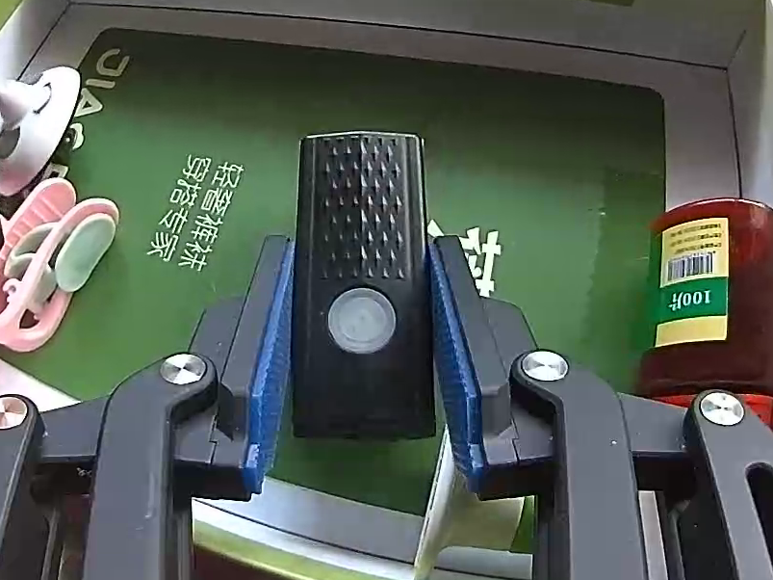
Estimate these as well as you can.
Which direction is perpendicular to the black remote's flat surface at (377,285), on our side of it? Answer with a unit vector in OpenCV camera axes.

[0.01, -0.22, -0.98]

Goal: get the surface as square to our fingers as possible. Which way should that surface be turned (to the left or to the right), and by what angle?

turn it 4° to the right

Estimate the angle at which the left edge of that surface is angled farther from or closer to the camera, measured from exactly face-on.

0°

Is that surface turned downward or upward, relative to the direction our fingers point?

upward

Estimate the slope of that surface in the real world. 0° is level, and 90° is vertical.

9°

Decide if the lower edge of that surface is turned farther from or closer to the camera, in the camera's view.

closer to the camera

